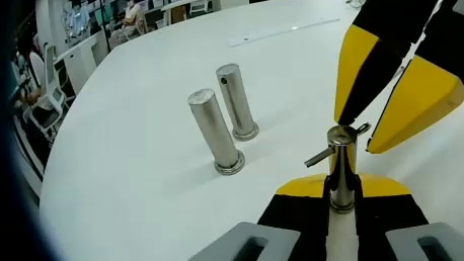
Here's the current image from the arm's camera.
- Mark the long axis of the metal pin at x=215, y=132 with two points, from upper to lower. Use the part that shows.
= x=199, y=90 and x=235, y=173
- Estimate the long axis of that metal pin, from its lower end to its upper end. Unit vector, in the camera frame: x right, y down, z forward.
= (-0.29, -0.75, -0.60)
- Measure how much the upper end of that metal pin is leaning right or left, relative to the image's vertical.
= left by 24 deg
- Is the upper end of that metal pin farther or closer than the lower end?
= closer
